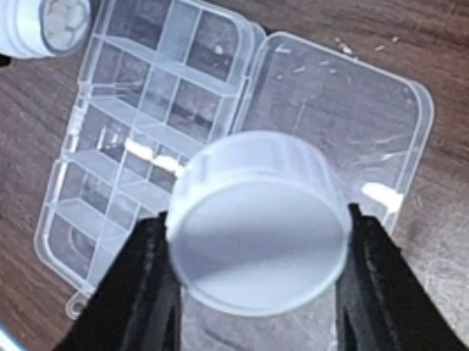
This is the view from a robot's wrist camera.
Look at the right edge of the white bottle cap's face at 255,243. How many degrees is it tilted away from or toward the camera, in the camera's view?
Away by 2°

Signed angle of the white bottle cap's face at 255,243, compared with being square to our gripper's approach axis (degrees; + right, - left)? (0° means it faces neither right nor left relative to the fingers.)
2

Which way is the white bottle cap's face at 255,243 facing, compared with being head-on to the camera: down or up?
Down

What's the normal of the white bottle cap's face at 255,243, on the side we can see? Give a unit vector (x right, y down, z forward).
[0.00, 0.48, -0.88]

